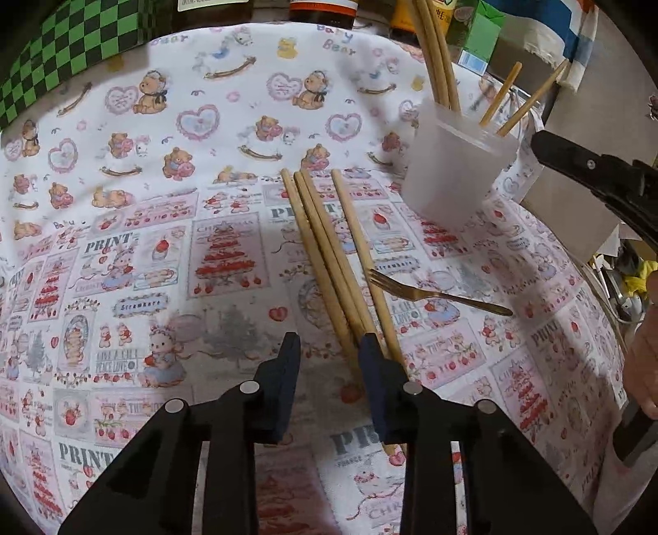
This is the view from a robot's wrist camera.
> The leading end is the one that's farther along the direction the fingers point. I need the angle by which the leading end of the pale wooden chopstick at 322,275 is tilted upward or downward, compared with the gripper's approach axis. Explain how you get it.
Ends: upper 283,169; lower 361,382
Axis, lower to upper (right, down, forward): x=-0.30, y=-0.77, z=0.56
Fingers: x=-0.02, y=-0.24, z=0.97
Result: upward by 40°
